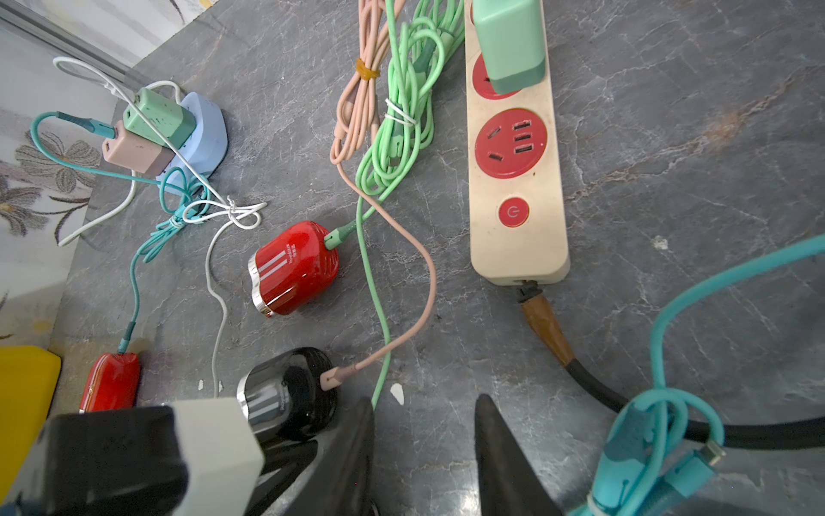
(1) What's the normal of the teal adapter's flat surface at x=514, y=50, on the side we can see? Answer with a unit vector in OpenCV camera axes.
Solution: x=-0.05, y=0.97, z=-0.25
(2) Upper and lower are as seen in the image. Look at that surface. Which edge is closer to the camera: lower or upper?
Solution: The upper edge
